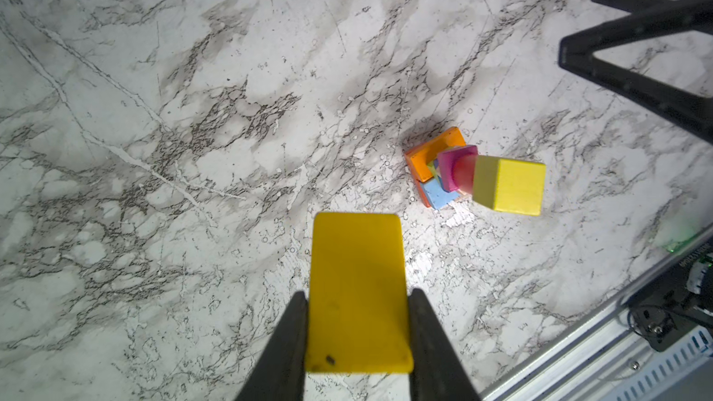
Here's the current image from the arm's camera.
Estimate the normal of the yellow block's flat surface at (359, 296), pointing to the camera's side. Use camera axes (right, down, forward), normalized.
[0.00, -0.43, -0.90]
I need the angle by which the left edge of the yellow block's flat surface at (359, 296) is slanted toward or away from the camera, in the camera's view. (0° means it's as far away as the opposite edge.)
0°
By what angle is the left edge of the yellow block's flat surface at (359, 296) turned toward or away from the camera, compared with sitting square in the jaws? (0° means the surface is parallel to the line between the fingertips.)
away from the camera by 1°
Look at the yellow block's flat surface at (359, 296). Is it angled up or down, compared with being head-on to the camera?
up
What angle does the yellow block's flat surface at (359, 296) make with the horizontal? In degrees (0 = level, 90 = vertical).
40°
